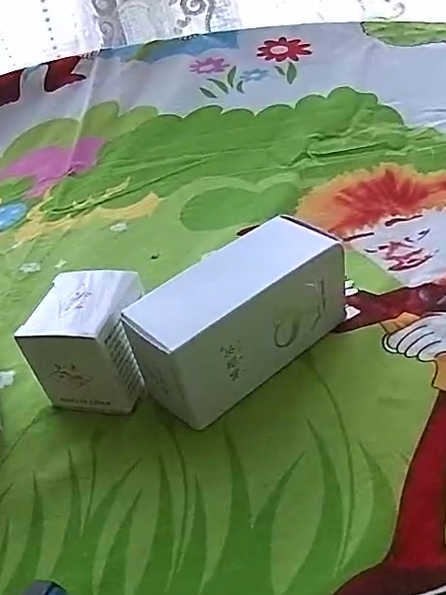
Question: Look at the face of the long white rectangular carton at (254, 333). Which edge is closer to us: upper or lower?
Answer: The upper edge

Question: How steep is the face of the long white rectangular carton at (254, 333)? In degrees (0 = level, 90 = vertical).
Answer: 88°

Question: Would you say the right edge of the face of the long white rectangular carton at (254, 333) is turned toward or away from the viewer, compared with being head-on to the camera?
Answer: Away from the viewer

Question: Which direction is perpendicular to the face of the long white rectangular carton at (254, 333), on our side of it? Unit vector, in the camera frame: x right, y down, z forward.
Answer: (0.61, 0.36, -0.71)

